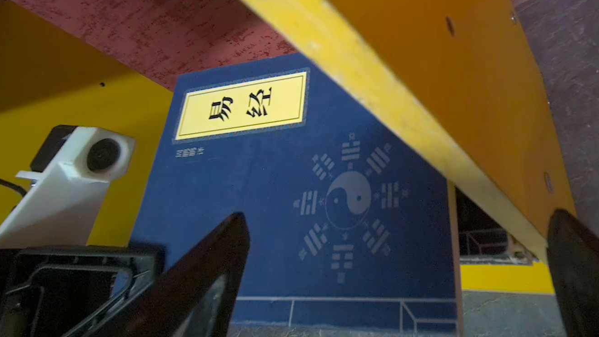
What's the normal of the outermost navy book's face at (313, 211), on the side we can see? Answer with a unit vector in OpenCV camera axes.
[-0.57, -0.24, -0.79]

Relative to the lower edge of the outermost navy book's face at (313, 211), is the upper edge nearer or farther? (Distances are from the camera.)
Farther.

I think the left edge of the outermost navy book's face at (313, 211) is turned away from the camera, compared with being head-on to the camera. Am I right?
Yes.

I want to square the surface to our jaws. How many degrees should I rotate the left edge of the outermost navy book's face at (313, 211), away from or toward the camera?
Turn it 20° toward the camera.

